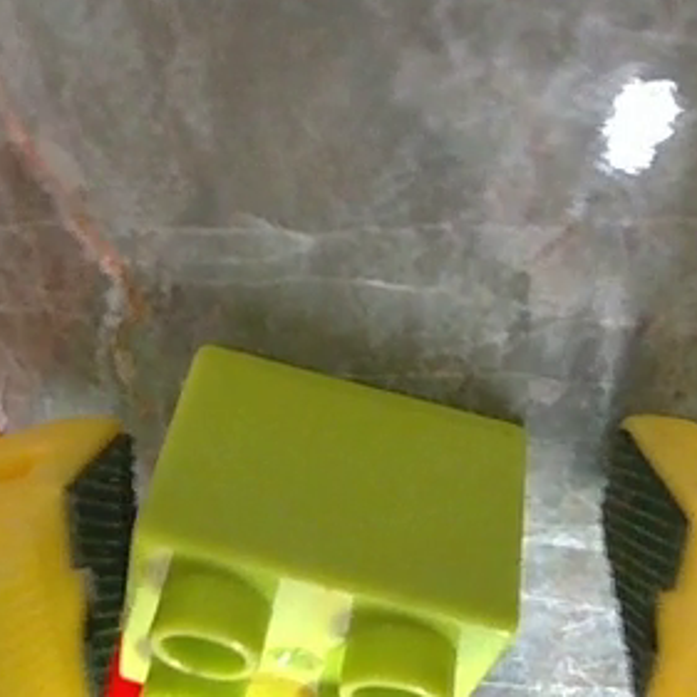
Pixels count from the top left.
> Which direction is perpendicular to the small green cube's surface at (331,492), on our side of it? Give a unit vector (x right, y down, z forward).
x=0.17, y=-0.56, z=-0.81
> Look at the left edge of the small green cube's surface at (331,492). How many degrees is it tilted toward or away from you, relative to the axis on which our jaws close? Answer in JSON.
{"direction": "toward", "degrees": 11}
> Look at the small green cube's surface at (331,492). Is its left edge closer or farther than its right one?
closer
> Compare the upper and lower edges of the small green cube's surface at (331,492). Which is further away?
upper
